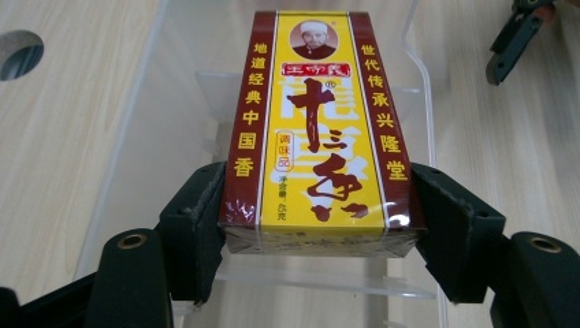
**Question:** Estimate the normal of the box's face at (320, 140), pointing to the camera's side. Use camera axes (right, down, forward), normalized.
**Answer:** x=0.00, y=-0.54, z=-0.84

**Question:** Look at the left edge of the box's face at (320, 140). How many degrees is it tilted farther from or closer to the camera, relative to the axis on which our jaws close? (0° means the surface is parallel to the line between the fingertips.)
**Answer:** 0°

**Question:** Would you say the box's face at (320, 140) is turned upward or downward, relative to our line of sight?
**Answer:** up

